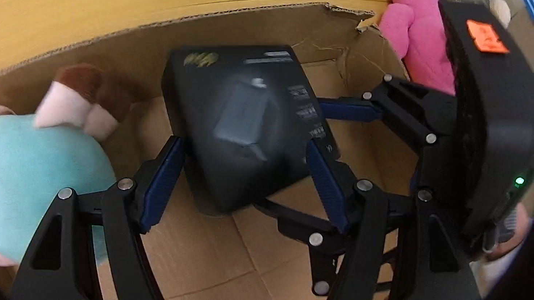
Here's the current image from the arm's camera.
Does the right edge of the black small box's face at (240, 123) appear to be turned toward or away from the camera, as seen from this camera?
Away
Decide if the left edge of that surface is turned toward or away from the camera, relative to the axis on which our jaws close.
Toward
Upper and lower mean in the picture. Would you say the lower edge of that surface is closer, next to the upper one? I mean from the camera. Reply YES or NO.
YES
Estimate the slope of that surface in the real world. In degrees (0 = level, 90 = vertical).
1 degree
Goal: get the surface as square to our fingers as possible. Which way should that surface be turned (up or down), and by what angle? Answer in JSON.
{"turn": "down", "degrees": 41}
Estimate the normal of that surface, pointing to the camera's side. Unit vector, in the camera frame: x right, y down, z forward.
(0.38, -0.13, -0.92)
